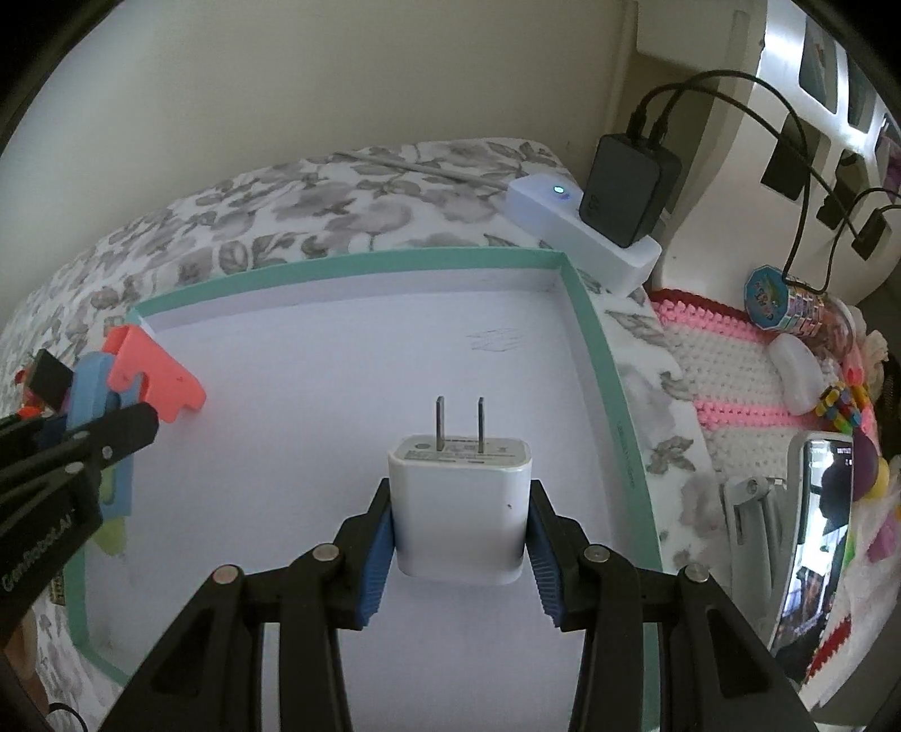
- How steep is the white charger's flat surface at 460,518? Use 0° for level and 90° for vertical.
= 40 deg.
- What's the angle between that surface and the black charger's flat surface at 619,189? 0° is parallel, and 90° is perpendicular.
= 60 deg.
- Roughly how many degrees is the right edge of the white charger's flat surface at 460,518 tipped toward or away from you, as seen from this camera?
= Toward by 8 deg.
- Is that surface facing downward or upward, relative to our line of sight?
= Down.
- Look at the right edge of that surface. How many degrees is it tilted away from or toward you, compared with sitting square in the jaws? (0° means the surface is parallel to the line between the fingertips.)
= Toward by 7 deg.
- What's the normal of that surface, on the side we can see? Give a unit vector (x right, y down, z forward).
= (-0.14, 0.09, -0.99)
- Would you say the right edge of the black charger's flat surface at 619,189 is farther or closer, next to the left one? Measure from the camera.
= Closer.
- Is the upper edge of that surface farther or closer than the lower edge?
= Closer.
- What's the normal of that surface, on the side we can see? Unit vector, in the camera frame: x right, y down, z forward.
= (-0.74, 0.58, -0.34)
